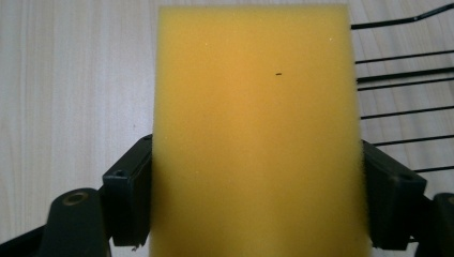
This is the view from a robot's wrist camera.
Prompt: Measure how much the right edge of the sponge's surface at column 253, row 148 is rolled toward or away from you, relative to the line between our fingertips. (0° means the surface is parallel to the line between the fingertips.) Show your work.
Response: Normal (right, down, forward): (0.01, -0.07, -1.00)
Line between the fingertips: (1.00, 0.01, 0.01)
Result: 0°

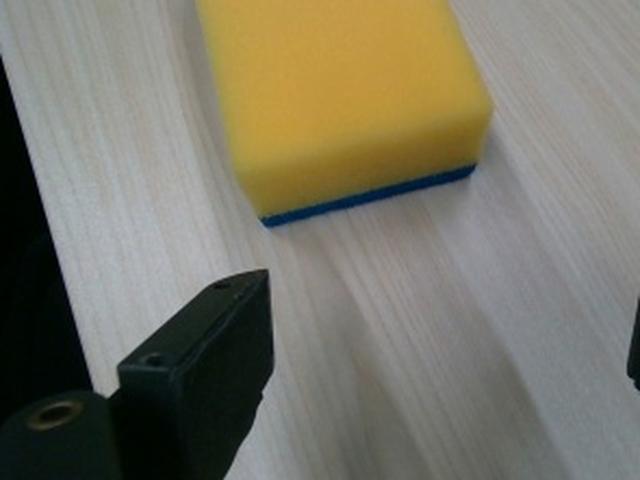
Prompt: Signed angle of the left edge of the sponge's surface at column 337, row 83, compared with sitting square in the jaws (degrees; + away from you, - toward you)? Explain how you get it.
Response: Normal (right, down, forward): (-0.13, -0.35, -0.93)
Line between the fingertips: (0.99, 0.00, -0.17)
Result: -2

